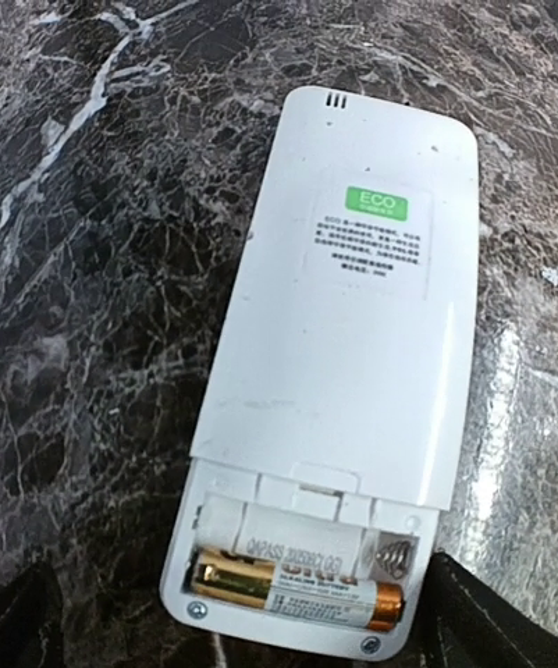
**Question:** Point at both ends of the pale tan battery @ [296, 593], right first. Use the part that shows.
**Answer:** [403, 611] and [191, 567]

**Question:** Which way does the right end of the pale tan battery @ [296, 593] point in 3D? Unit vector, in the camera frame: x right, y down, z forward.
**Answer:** (0.97, 0.23, -0.03)

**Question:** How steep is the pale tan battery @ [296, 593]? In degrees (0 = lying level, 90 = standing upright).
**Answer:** 0 degrees

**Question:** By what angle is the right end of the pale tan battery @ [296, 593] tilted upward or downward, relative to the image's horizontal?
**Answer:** 12 degrees downward

